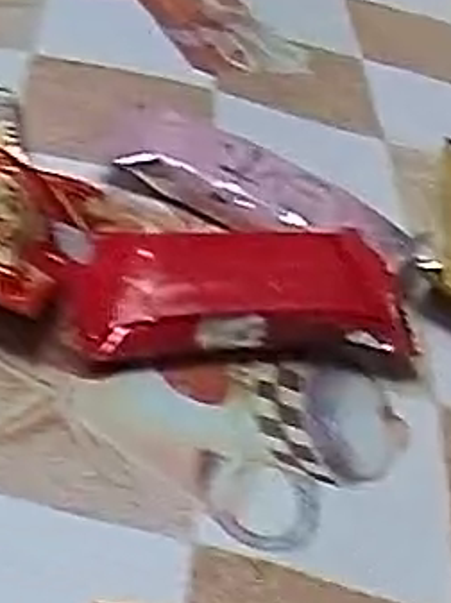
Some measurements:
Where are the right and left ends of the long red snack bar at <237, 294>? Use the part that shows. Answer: <410, 289> and <61, 302>
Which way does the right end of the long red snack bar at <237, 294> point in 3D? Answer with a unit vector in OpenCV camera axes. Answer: [0.94, -0.04, 0.34]
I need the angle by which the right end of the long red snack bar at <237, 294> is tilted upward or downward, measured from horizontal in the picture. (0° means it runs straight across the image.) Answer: 2 degrees upward.
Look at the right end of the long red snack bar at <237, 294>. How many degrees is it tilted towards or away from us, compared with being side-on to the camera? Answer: 21 degrees away from us.
